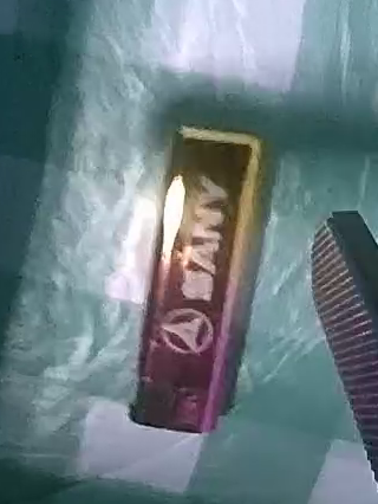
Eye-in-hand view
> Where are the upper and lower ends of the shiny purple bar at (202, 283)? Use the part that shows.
(227, 131) and (173, 432)
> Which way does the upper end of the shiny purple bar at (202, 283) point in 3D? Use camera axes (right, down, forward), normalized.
(0.15, -0.94, -0.31)
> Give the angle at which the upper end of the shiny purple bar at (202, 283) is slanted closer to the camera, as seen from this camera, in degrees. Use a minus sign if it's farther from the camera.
21
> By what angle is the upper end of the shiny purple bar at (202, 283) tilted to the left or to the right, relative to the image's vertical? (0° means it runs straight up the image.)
right by 10°
